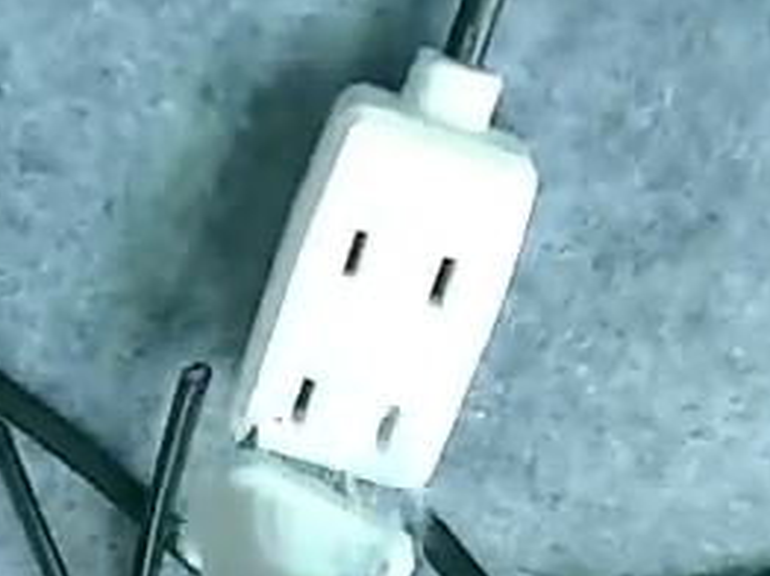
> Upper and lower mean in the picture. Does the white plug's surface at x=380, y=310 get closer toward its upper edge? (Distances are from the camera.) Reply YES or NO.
YES
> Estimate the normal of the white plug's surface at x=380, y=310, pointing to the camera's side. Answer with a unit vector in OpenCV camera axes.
(0.08, 0.24, -0.97)
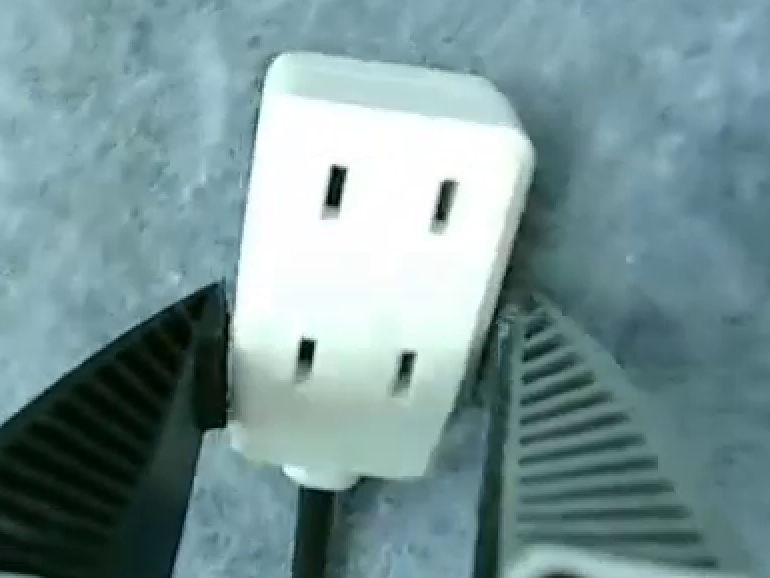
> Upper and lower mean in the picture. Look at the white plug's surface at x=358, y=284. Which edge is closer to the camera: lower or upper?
upper
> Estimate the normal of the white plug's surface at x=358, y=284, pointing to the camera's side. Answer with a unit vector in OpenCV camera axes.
(0.07, 0.54, -0.84)
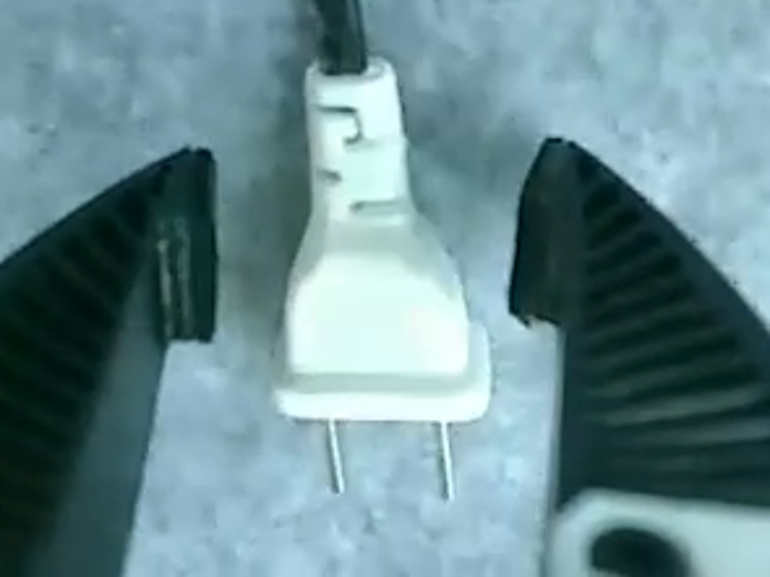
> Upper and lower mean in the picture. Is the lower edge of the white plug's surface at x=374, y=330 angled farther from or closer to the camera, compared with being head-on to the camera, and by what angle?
farther by 29°
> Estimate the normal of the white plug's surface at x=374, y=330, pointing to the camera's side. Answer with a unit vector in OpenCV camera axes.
(0.00, 0.46, -0.89)
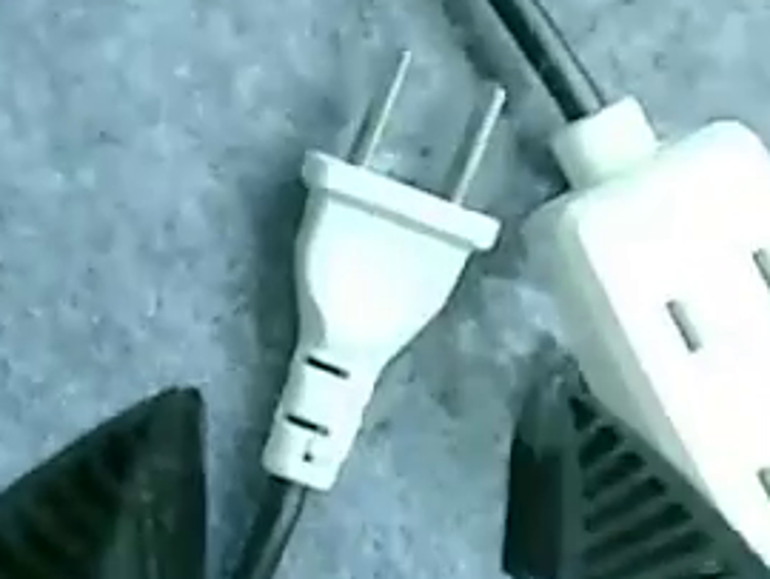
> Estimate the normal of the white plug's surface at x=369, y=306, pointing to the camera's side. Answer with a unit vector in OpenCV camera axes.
(0.26, 0.11, -0.96)
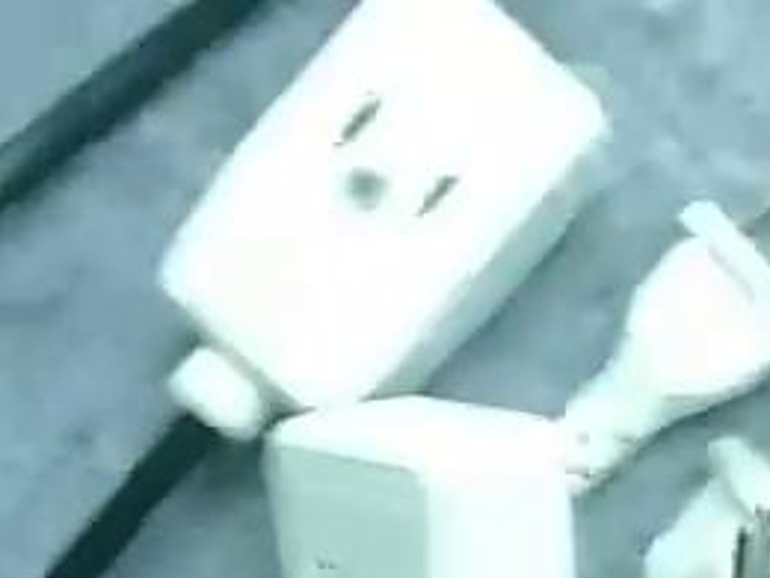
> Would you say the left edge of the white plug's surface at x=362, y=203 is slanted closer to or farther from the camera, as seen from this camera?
farther
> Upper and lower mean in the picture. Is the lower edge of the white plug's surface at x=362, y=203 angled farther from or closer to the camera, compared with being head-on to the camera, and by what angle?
closer by 11°
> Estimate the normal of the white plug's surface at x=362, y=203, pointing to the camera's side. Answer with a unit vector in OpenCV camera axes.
(-0.15, -0.14, -0.98)
